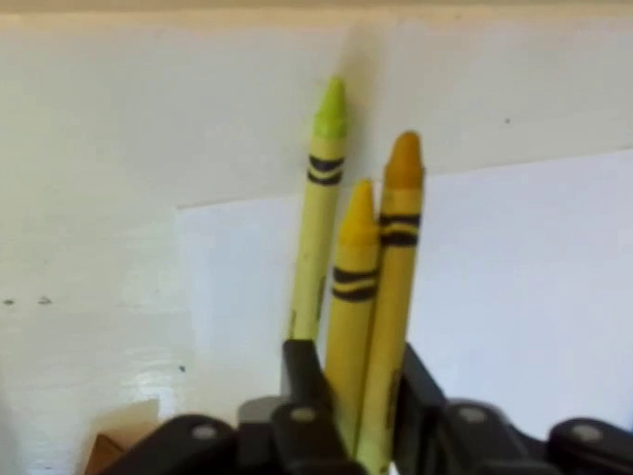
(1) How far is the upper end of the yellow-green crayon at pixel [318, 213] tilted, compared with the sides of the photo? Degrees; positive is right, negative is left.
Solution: 8
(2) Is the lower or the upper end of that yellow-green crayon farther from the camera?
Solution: The lower end
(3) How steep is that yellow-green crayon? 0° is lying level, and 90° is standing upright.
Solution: 9°
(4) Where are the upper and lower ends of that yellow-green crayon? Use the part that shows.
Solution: [337, 75] and [299, 341]
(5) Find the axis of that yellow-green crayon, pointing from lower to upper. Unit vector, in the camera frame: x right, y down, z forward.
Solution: x=0.13, y=-0.92, z=-0.36
